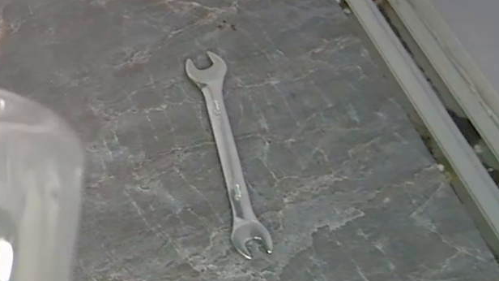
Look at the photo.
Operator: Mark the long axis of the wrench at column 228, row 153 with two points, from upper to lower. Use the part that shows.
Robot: column 203, row 53 and column 254, row 259
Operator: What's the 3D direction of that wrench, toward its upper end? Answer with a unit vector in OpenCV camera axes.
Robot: [-0.20, -0.90, 0.39]
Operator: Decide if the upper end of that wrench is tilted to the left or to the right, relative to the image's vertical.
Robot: Left.
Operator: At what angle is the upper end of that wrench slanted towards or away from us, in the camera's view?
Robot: Away by 23 deg.
